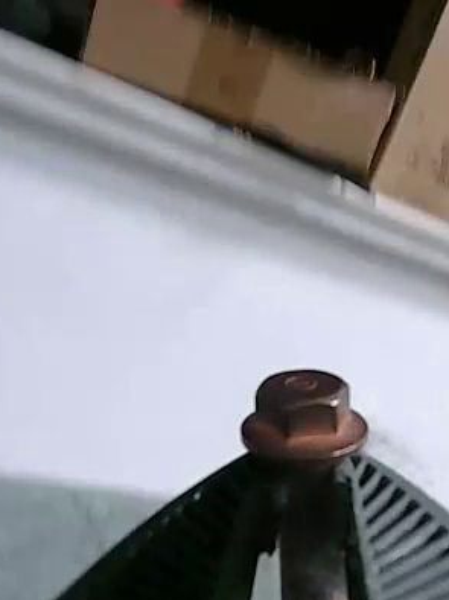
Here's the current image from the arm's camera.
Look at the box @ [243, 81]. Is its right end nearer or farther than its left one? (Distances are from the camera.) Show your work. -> Ends: right [384, 131]; left [89, 25]
Axis, left to right (right, down, forward): x=0.95, y=0.21, z=0.25
Result: Farther.
